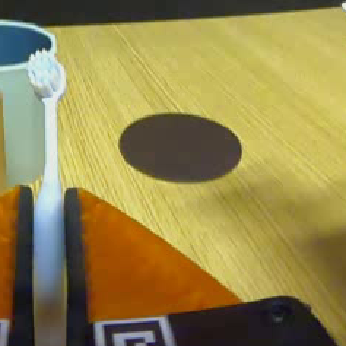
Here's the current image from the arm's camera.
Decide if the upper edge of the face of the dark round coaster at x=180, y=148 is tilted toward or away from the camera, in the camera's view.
Away from the camera

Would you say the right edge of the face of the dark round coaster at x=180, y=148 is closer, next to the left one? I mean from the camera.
No

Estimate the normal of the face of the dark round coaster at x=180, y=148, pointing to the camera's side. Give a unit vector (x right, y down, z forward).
x=0.15, y=-0.71, z=-0.69

